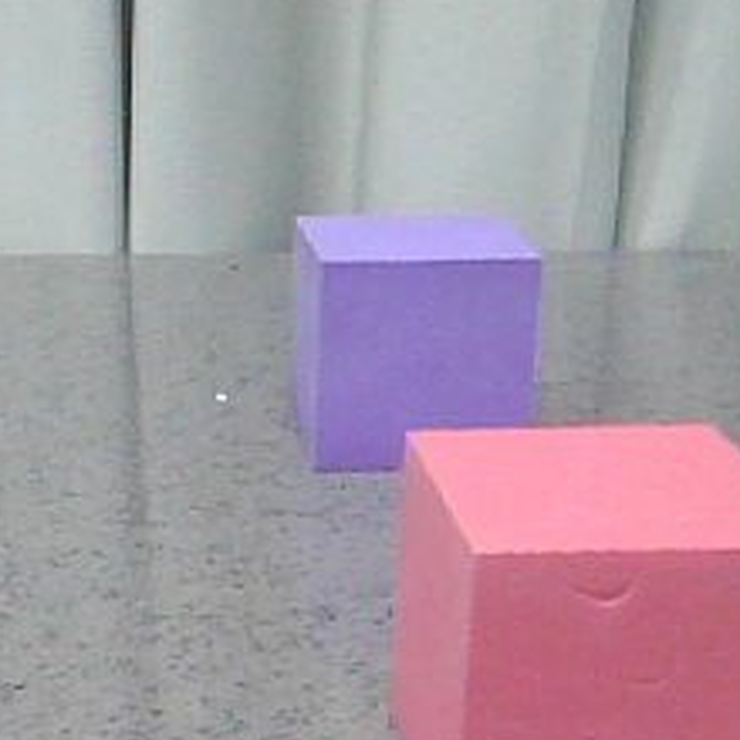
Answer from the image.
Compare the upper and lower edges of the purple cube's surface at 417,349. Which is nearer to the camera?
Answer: Upper
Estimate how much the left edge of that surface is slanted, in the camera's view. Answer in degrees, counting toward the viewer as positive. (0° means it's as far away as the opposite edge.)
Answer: 10
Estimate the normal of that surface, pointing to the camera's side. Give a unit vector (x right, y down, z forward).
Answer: x=0.14, y=0.28, z=-0.95
